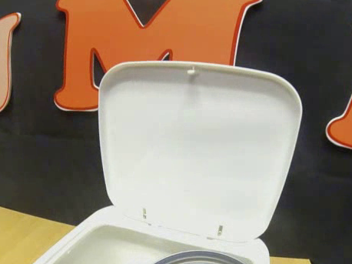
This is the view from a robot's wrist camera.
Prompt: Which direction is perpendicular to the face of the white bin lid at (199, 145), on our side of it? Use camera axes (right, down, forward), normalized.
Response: [-0.33, 0.20, -0.92]

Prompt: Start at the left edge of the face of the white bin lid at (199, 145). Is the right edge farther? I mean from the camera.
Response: No

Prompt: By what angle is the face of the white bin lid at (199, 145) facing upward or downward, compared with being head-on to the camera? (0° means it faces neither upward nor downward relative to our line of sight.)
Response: 15° downward

